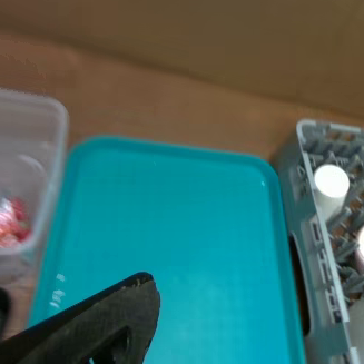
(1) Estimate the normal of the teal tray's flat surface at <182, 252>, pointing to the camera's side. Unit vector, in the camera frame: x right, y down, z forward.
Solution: (0.19, -0.51, -0.84)
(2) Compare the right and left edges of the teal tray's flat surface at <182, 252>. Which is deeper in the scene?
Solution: right
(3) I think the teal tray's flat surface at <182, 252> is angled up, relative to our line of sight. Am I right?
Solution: yes
